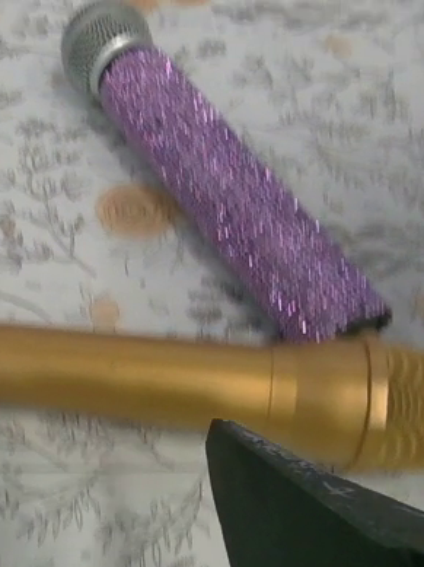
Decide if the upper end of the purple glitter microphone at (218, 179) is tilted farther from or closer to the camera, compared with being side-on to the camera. Farther from the camera
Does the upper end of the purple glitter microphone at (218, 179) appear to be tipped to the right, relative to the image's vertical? No
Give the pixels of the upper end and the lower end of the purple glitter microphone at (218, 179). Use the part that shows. (77, 12) and (356, 345)
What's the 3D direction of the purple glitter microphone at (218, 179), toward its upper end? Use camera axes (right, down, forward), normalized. [-0.52, -0.72, 0.46]
